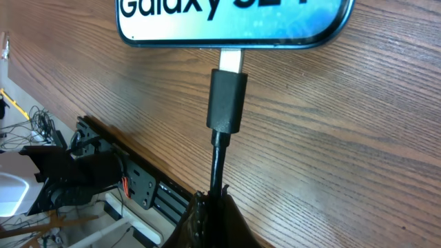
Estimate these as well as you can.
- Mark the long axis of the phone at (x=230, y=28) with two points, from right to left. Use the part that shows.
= (x=348, y=29) and (x=117, y=28)
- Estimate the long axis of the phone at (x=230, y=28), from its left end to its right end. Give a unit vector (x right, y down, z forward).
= [0.88, 0.20, -0.44]
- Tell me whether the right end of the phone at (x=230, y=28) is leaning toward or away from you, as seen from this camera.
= Toward me.
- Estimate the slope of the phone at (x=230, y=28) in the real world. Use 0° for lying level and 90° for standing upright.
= 1°.
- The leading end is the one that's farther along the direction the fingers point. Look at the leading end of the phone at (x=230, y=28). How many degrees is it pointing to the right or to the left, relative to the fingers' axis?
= To the left by 61°.
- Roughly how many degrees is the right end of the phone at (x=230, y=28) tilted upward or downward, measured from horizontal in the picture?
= 0°.
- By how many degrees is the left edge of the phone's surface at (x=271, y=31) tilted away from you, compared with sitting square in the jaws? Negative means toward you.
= 30
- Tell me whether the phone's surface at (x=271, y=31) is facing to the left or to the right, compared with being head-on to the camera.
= To the left.
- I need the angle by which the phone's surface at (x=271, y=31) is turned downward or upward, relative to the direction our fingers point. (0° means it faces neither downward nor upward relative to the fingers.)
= Upward by 4°.
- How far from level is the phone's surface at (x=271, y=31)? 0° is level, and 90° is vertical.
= 10°.
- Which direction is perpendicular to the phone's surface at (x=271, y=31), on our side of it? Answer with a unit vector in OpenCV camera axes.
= [-0.50, 0.30, -0.81]
